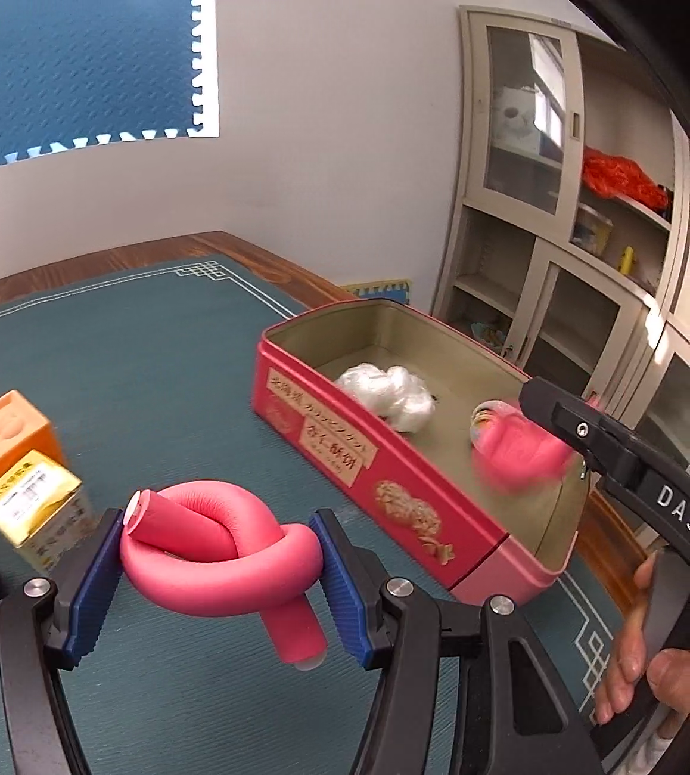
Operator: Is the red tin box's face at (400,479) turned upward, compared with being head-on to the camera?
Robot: no
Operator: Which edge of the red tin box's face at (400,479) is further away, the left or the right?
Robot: the left edge
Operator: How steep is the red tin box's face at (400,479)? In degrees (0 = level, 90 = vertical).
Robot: 86 deg
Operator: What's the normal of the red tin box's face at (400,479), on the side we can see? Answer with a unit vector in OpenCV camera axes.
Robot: x=-0.63, y=0.27, z=-0.73
